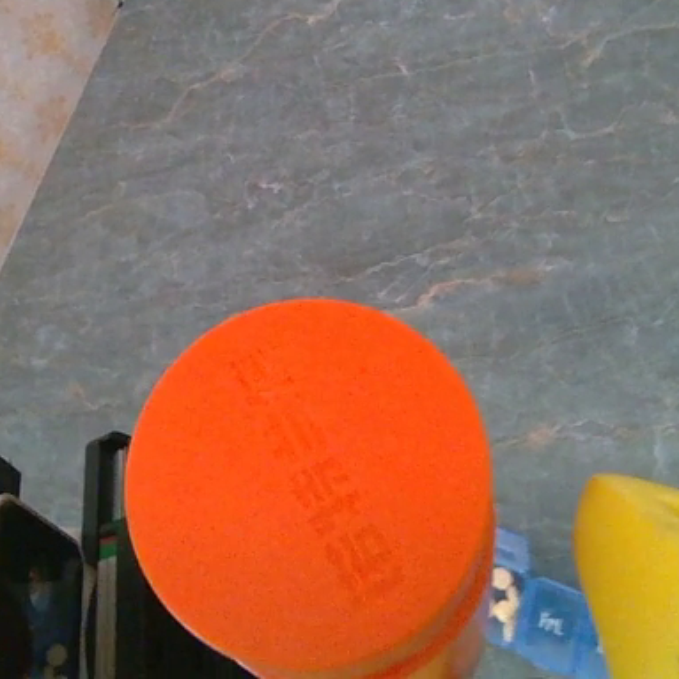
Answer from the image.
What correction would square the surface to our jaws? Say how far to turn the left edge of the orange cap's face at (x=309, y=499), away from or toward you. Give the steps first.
Normal (right, down, forward): (-0.08, -0.48, -0.87)
Line between the fingertips: (1.00, -0.01, 0.09)
Result: Turn it 9° toward me.

